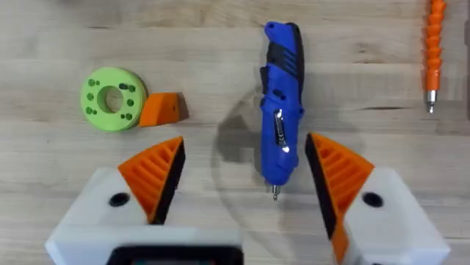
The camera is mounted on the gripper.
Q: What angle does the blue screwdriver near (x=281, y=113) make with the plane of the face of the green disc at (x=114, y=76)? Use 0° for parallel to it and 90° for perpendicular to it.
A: 3°.
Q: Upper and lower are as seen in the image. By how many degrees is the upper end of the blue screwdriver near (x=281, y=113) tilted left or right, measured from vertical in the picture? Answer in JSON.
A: {"direction": "right", "degrees": 5}
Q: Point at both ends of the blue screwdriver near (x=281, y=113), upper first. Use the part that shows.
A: (x=289, y=21) and (x=274, y=200)
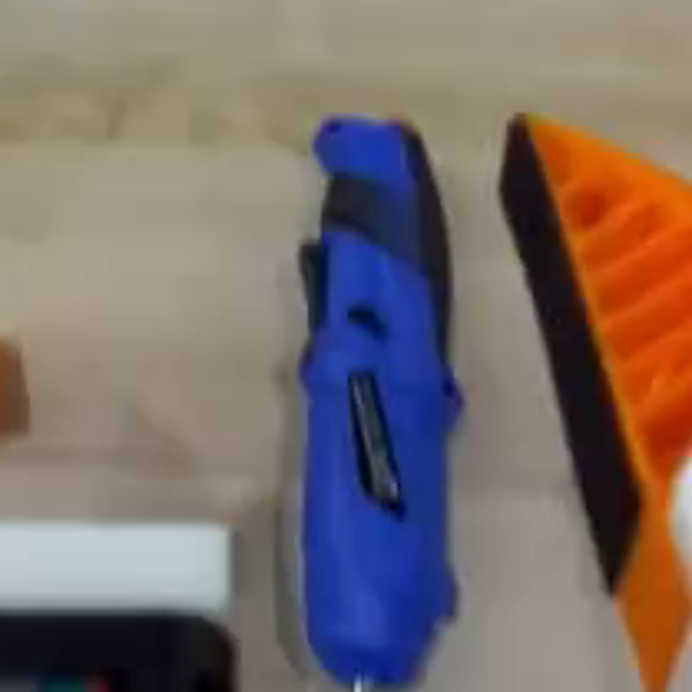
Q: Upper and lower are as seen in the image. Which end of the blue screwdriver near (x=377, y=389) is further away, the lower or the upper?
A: Upper.
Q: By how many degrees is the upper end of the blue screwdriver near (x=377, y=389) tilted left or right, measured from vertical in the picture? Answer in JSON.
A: {"direction": "right", "degrees": 1}
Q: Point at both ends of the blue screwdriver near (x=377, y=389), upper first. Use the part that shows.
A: (x=381, y=118) and (x=371, y=691)
